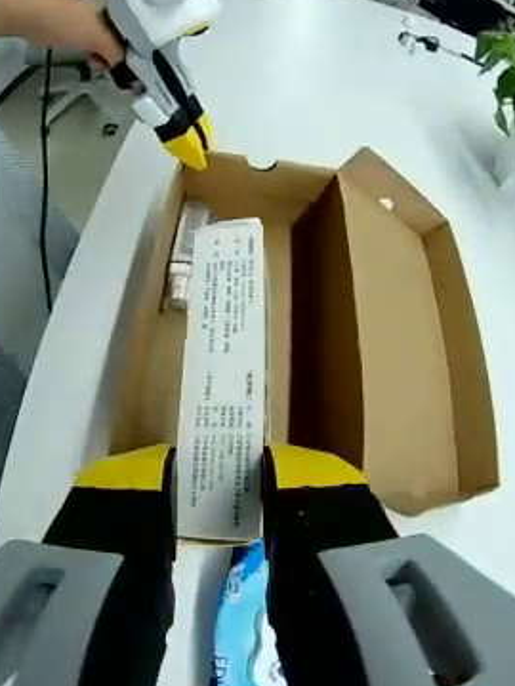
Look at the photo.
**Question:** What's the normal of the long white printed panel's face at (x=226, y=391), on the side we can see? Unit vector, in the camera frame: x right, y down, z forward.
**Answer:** [-0.08, -0.34, -0.94]

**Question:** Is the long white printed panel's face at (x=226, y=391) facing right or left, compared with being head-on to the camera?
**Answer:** Left.

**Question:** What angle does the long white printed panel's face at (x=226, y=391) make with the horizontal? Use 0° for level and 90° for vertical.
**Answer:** 16°.

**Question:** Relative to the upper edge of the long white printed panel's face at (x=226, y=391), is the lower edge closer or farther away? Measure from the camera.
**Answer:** Closer.

